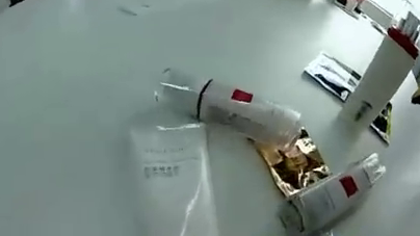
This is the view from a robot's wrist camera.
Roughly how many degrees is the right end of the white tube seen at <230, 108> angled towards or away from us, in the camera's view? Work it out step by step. Ends: right <298, 136>; left <159, 85>
Axis, left to right (right, down, forward): x=0.93, y=0.33, z=-0.18
Result: Towards by 7°
